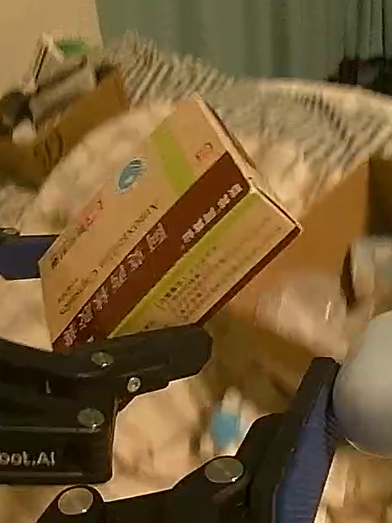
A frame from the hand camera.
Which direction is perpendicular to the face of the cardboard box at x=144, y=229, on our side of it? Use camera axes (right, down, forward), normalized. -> [-0.64, -0.40, -0.66]
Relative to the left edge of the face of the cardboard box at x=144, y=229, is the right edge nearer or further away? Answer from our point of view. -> nearer
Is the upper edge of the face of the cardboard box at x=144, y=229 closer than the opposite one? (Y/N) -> N
